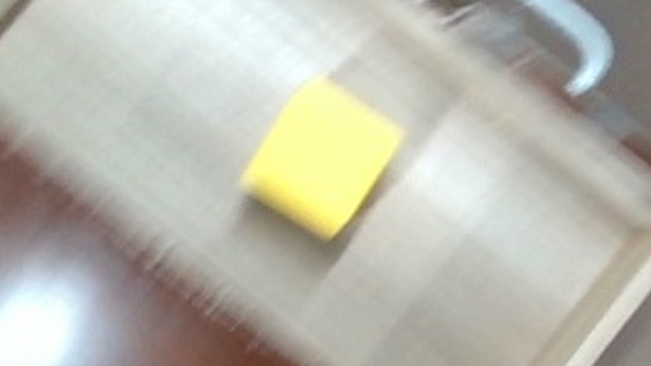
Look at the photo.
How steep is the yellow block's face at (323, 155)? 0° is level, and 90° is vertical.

15 degrees

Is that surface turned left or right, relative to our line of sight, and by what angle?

left by 1 degree

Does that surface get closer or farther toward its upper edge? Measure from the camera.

farther

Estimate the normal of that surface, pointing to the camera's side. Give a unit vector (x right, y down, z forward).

[-0.01, -0.20, -0.98]

